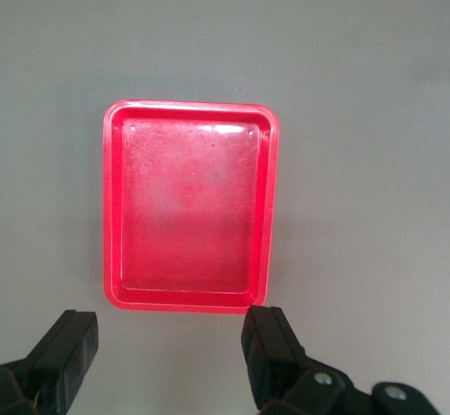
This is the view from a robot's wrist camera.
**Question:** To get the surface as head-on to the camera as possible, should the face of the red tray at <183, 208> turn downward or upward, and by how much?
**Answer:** turn it 9° up

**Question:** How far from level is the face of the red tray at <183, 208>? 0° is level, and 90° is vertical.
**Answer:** 0°

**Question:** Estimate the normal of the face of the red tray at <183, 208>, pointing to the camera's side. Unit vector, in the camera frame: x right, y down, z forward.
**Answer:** x=0.08, y=0.15, z=-0.99

